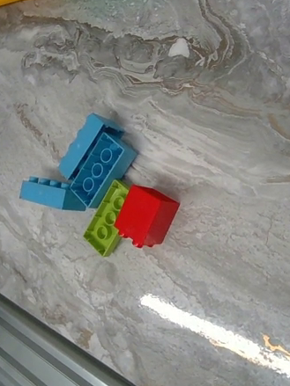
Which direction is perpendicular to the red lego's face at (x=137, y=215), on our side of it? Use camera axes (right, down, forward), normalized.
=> (-0.54, -0.09, -0.83)
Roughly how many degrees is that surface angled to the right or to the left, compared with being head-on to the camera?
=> left by 34 degrees
